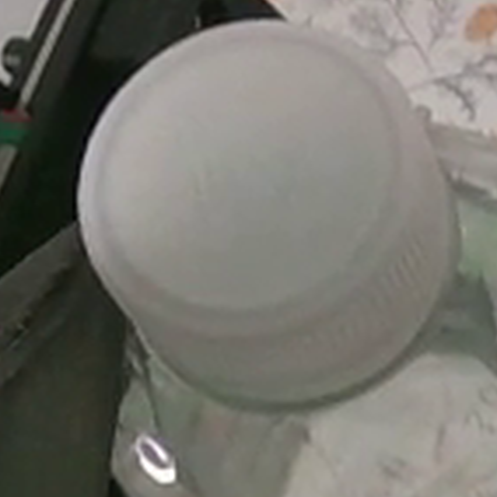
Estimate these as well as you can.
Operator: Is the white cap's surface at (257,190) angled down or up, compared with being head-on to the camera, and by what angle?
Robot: 24 deg up.
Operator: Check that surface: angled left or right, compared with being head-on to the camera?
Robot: Left.
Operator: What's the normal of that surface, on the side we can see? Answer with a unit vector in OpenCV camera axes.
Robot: (-0.30, -0.35, -0.89)
